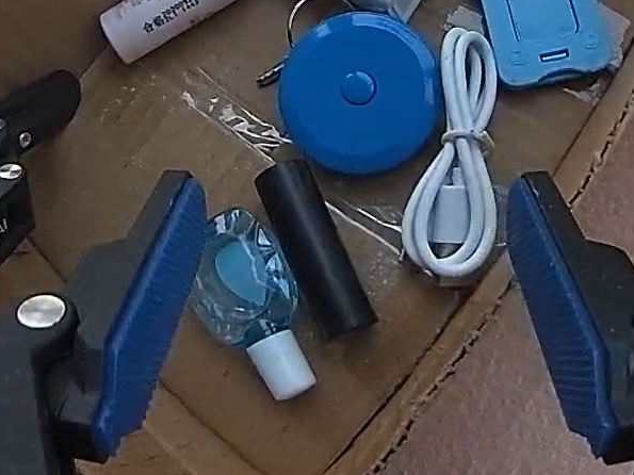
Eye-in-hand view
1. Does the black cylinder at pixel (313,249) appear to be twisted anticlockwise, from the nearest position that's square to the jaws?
Yes.
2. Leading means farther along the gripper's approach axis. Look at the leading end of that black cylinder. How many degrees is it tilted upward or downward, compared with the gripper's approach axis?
Upward by 43 degrees.
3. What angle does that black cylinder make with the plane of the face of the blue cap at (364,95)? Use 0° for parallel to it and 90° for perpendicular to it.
8 degrees.
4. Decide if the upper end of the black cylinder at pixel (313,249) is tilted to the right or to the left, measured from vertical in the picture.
To the left.
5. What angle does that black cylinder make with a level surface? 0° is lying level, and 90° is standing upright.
1 degree.
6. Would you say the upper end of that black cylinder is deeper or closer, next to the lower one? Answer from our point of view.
Deeper.
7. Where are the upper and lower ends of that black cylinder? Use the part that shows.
(279,162) and (348,335)
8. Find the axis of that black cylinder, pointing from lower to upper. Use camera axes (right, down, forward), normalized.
(-0.35, -0.91, 0.23)
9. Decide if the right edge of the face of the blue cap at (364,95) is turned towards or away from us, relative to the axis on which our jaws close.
Towards us.
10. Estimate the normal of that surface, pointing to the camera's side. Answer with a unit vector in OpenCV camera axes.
(-0.19, -0.02, -0.98)
